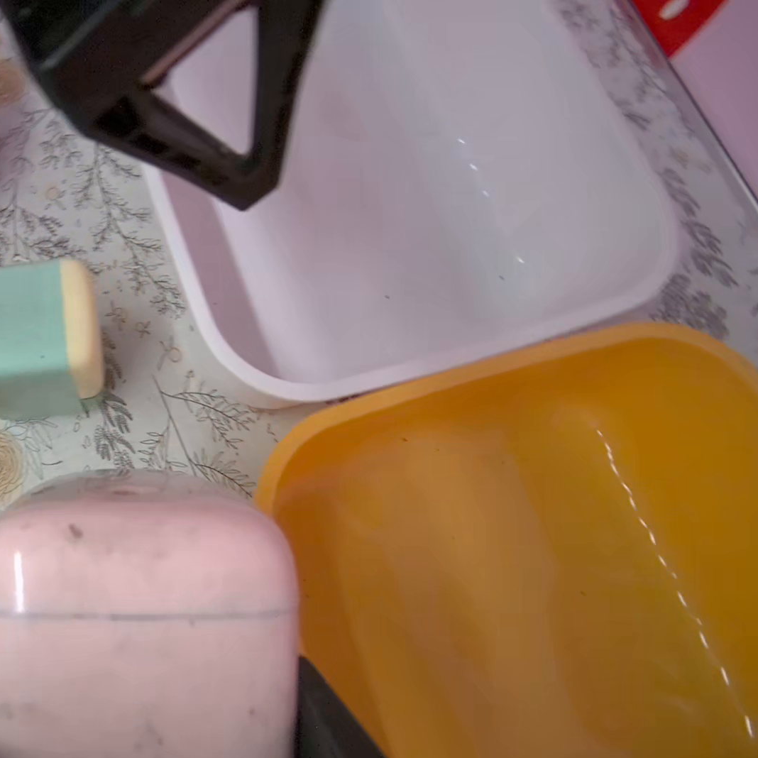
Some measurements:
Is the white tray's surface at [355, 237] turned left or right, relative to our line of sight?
right

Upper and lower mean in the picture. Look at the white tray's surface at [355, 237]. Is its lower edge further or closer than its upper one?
closer

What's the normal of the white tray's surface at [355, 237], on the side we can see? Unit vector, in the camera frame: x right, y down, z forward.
(0.44, -0.32, -0.84)

